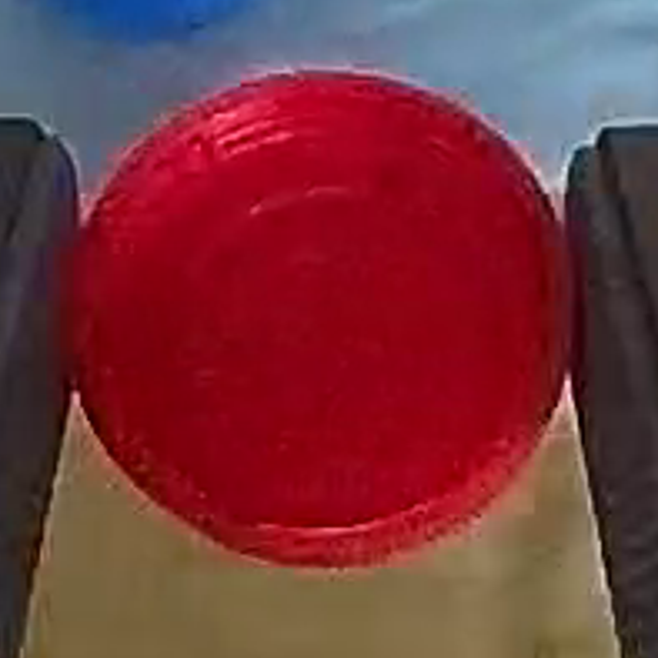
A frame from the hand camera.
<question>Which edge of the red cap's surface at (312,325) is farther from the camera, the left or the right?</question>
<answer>Left.</answer>
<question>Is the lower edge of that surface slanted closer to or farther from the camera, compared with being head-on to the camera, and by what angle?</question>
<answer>Closer by 3°.</answer>
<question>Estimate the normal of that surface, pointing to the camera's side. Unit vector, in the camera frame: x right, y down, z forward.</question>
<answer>[-0.17, -0.05, -0.99]</answer>
